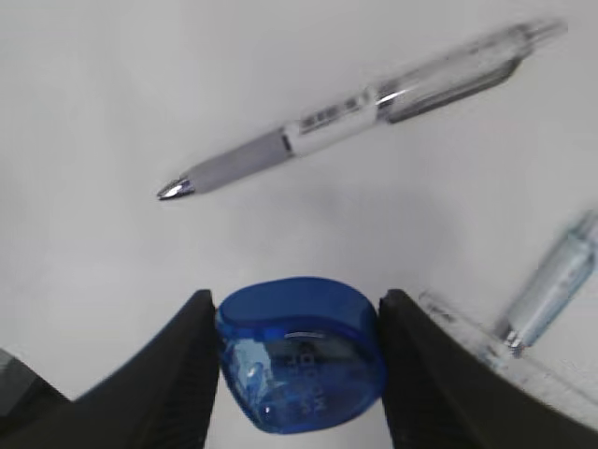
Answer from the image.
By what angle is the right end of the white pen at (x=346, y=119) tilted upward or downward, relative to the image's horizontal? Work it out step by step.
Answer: Ends: right (x=567, y=29); left (x=157, y=196)
Result: 22 degrees up
